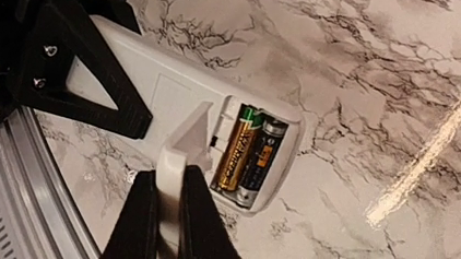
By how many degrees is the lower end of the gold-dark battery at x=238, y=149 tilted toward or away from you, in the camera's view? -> away by 25°
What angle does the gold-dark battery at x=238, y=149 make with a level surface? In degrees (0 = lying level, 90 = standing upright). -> 29°
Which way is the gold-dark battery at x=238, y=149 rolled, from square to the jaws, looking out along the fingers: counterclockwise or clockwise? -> CW
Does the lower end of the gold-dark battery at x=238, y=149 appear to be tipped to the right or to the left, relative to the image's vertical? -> left
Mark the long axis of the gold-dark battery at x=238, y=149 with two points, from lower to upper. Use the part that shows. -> x=221, y=189 and x=255, y=107
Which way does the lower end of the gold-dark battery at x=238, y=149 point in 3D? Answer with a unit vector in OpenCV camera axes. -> x=-0.32, y=0.87, z=0.38
